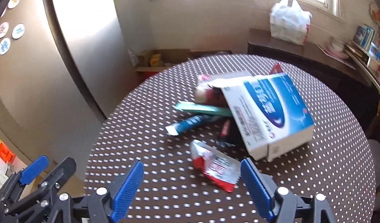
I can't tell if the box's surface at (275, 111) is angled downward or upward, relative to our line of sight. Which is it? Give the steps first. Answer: Normal (right, down, forward): x=-0.04, y=-0.50, z=-0.87
Result: Upward.
